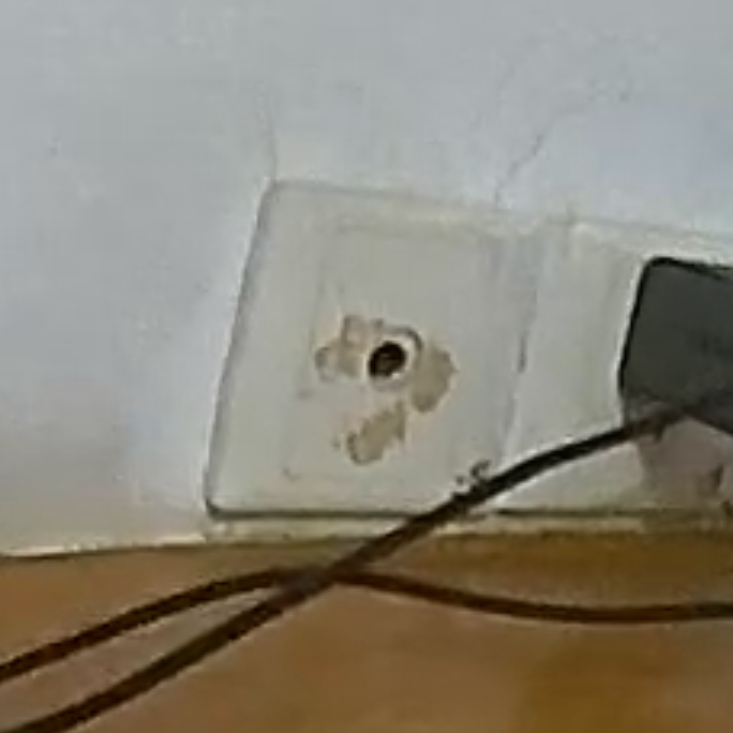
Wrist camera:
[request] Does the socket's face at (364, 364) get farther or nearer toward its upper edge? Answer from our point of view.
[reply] Nearer.
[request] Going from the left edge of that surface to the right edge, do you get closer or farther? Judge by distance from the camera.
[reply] Farther.
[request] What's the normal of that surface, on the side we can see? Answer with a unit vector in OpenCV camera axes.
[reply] (0.56, 0.22, -0.80)
